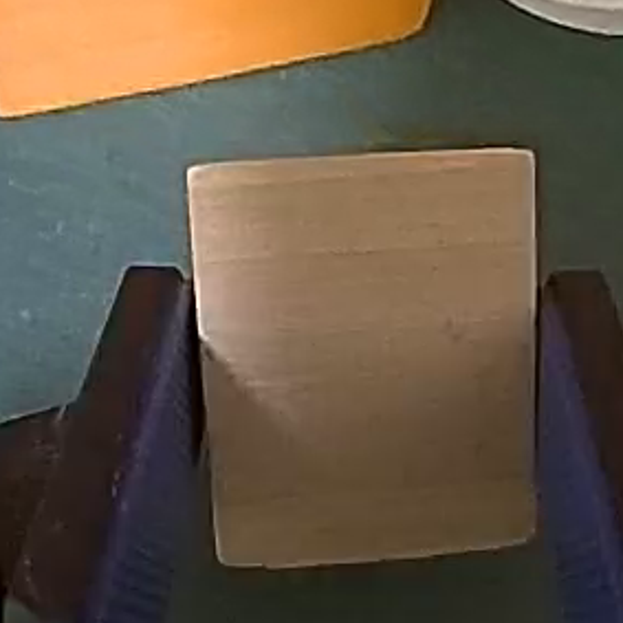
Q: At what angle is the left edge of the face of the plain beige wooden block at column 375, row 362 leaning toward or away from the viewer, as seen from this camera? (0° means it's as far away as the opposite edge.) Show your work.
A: Normal (right, down, forward): (0.00, 0.31, -0.95)
Result: toward by 3 degrees
